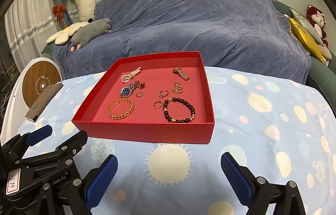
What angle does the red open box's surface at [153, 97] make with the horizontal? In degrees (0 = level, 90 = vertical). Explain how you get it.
Normal (right, down, forward): x=-0.12, y=-0.70, z=-0.71
Up: x=-0.10, y=-0.69, z=-0.71
Result: 1°.
